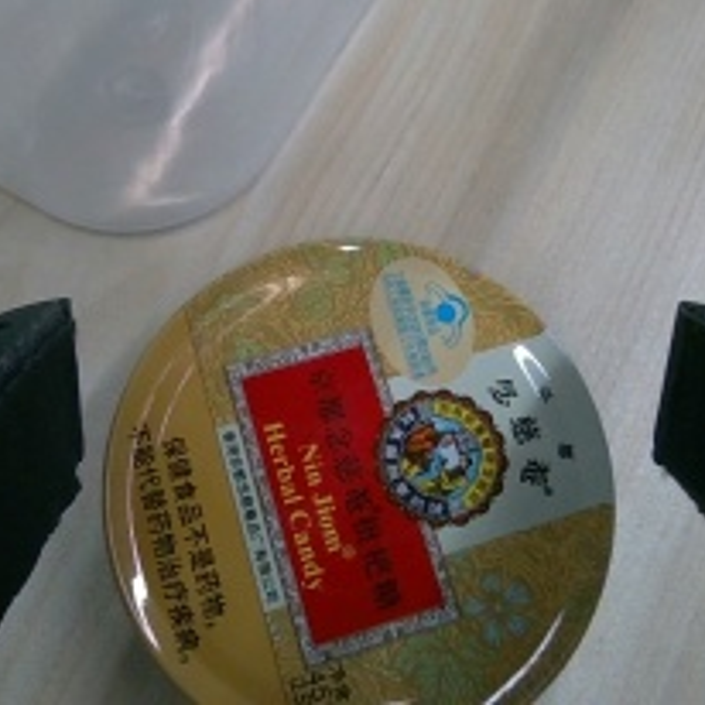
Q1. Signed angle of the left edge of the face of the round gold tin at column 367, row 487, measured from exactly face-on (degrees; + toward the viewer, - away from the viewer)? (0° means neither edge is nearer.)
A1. 7

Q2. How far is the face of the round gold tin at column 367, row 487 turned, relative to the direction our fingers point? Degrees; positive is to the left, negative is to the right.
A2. -3

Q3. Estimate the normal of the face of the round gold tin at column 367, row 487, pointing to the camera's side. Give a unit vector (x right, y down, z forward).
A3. x=0.11, y=-0.20, z=-0.97

